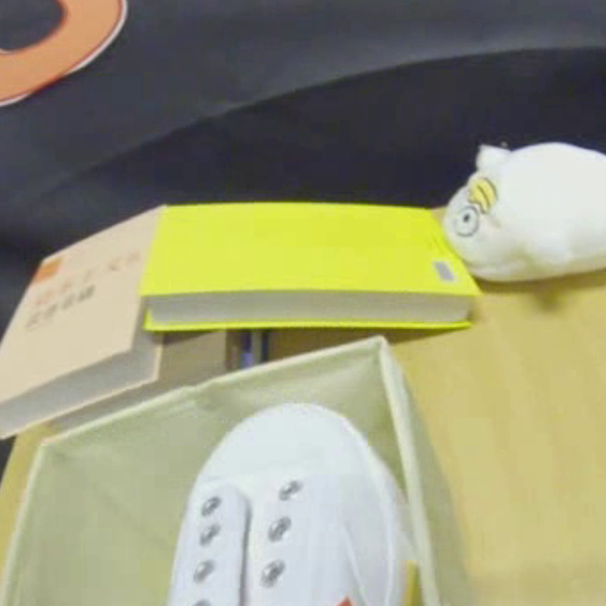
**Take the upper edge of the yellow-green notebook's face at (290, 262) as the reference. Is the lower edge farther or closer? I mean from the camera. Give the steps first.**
Normal (right, down, forward): (0.06, -0.79, -0.61)
Result: closer

